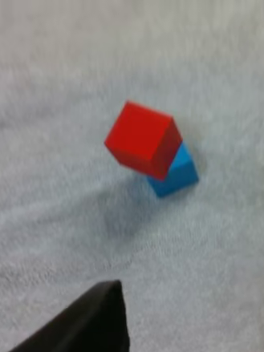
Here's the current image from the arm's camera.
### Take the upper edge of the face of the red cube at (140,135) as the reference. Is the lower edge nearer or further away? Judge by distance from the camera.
Nearer

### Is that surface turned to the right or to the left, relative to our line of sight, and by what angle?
Left by 12 degrees

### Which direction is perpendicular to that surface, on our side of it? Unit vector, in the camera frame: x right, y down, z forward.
(-0.21, -0.37, -0.90)

